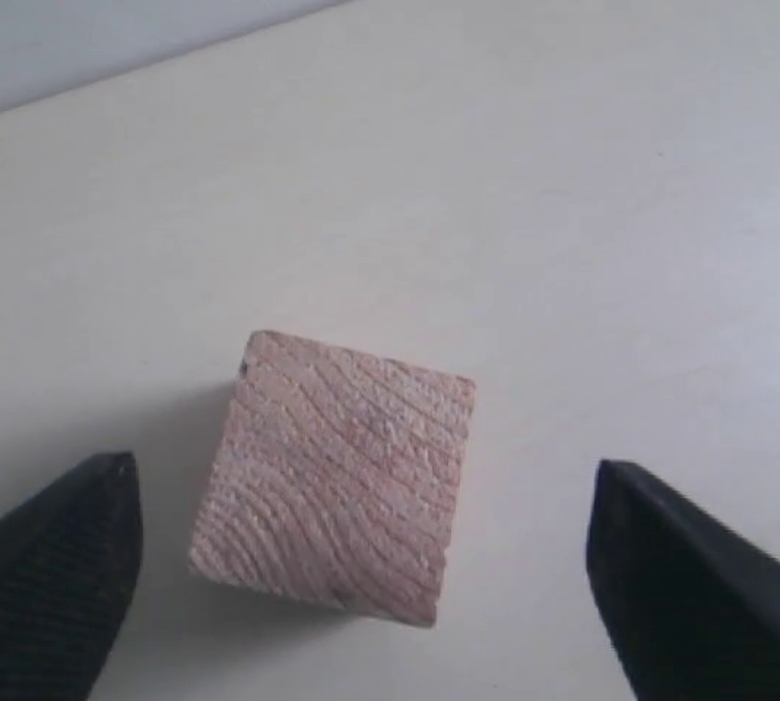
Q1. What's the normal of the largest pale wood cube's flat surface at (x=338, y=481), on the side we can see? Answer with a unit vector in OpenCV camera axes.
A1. [0.19, -0.28, -0.94]

